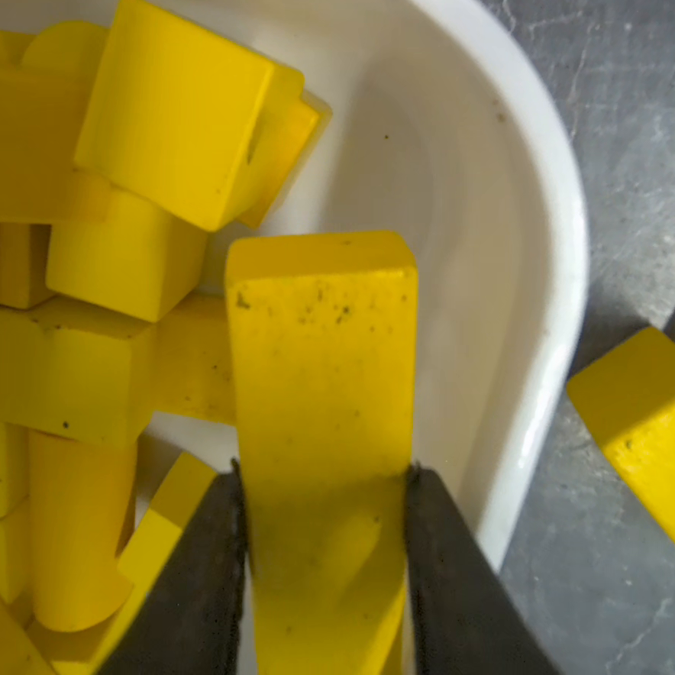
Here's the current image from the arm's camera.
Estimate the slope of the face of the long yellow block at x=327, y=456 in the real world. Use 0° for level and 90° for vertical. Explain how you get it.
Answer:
Normal (right, down, forward): (0.05, 0.49, -0.87)
Up: (-0.12, 0.41, -0.91)
Result: 11°
